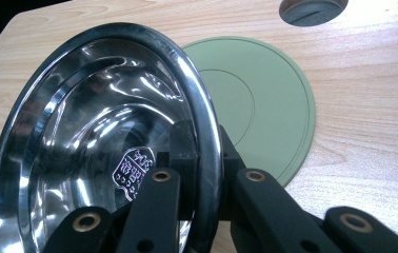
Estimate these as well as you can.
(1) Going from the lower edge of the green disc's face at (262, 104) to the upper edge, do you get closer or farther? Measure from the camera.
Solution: Farther.
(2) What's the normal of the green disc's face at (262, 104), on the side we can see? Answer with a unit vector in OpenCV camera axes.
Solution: [-0.31, -0.42, -0.86]
